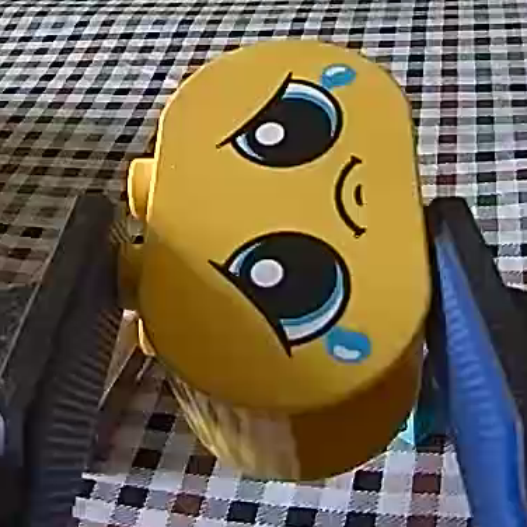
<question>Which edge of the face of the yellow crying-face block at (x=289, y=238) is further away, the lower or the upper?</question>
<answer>upper</answer>
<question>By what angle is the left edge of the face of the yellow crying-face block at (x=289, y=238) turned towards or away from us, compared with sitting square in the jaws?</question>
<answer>6° away</answer>
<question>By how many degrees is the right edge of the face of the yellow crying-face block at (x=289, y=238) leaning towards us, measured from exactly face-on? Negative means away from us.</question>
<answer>5</answer>
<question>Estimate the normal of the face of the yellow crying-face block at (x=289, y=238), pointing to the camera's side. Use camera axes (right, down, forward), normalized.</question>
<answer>[-0.10, -0.51, -0.85]</answer>
